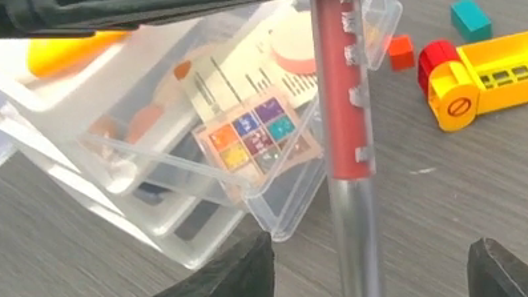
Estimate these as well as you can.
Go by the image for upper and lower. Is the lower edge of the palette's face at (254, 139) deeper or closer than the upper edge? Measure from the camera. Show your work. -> Normal (right, down, forward): x=-0.30, y=-0.50, z=-0.81
Result: Closer
